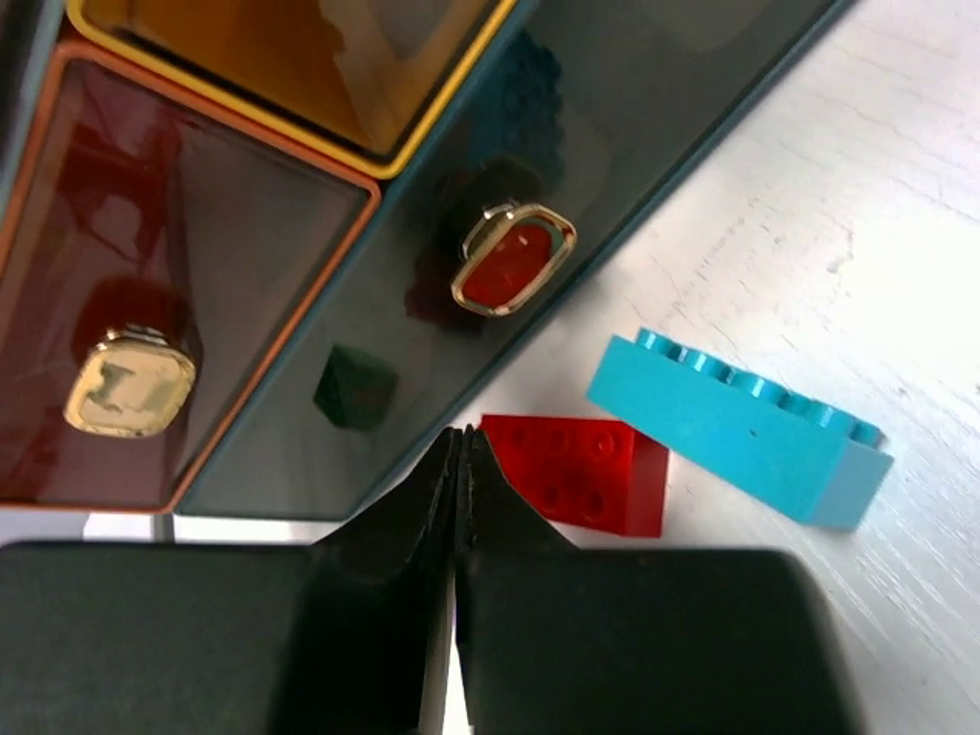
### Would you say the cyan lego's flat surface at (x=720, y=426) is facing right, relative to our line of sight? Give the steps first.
Normal (right, down, forward): x=-0.71, y=-0.23, z=-0.66
Result: No.

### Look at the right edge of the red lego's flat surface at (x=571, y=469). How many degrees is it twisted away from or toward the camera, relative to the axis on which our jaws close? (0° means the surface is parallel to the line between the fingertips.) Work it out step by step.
Normal (right, down, forward): x=-0.73, y=-0.16, z=-0.66
Line between the fingertips: x=1.00, y=0.01, z=0.00
Result: Toward by 47 degrees.

